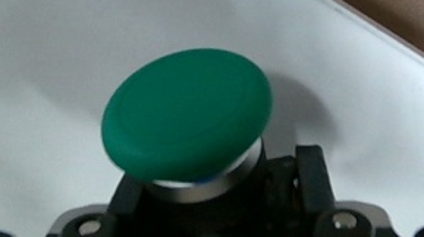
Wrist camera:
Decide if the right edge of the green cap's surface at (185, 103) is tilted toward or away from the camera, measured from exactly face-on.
Toward.

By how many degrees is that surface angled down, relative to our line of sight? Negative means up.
-42

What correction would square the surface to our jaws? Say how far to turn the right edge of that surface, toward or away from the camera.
Turn it away from the camera by 4 degrees.

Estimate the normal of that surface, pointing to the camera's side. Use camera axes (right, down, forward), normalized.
(-0.13, -0.64, -0.76)

